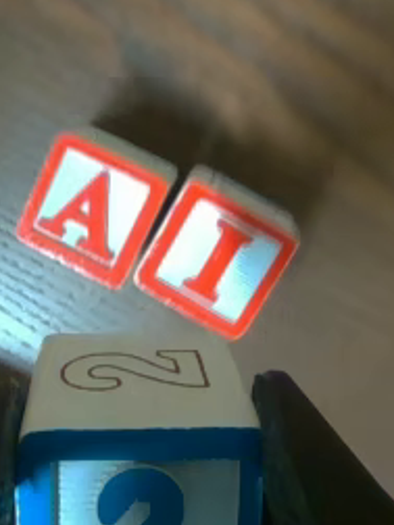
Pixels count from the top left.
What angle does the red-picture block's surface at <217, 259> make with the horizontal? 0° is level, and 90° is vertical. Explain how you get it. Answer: Normal (right, down, forward): x=-0.05, y=0.22, z=-0.97
Up: x=-0.05, y=0.24, z=-0.97
Result: 1°.
